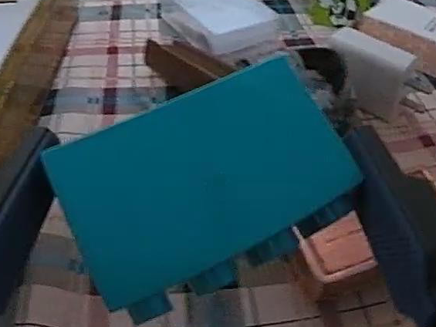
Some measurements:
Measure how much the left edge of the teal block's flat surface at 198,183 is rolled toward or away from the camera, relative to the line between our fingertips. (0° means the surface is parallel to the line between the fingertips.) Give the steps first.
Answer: Normal (right, down, forward): (0.11, -0.29, -0.95)
Line between the fingertips: (1.00, 0.00, 0.05)
Result: toward by 4 deg
